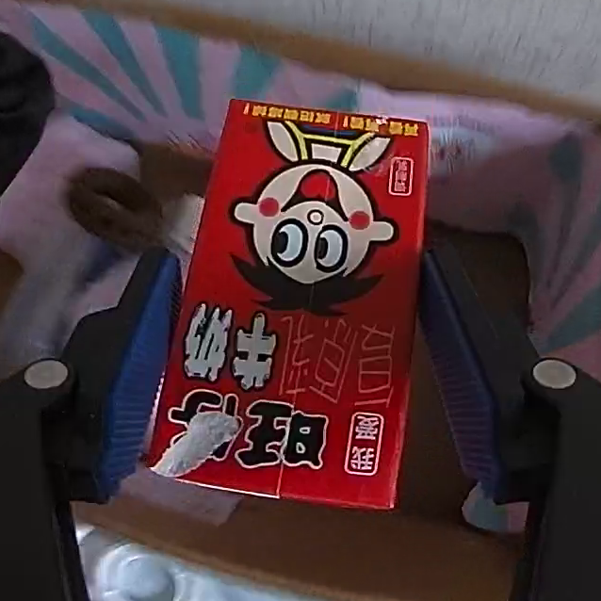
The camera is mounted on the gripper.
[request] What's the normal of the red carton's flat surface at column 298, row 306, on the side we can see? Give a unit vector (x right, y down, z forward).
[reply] (-0.01, -0.19, -0.98)
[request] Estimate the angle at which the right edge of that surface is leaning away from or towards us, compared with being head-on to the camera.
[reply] towards by 1°
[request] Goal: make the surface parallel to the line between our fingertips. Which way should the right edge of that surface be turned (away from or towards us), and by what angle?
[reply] turn it away from us by 1°
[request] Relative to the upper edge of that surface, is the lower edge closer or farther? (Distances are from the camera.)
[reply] closer
